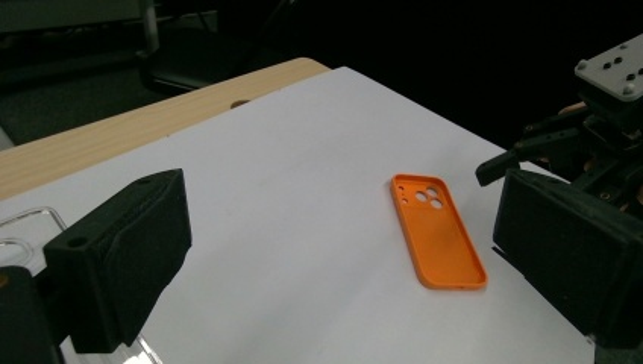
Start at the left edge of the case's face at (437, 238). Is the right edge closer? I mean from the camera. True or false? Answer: false
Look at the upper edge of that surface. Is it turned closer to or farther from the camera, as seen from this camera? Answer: farther from the camera
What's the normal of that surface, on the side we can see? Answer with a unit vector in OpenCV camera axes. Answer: (0.20, -0.70, -0.69)
